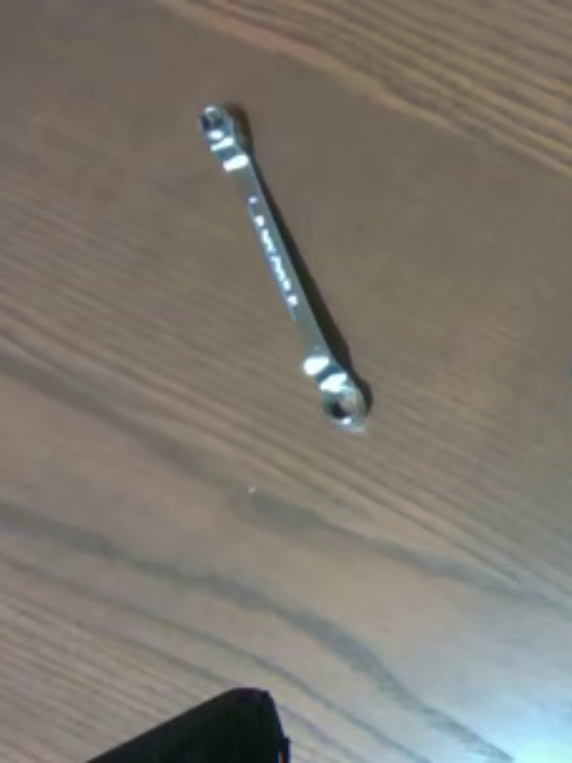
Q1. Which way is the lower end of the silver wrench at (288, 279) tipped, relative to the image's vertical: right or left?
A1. right

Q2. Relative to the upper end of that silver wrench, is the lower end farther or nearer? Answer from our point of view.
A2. nearer

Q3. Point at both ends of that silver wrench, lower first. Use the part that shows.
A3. (354, 432) and (214, 105)

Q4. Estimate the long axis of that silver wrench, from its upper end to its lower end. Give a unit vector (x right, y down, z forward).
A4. x=0.32, y=0.87, z=-0.39

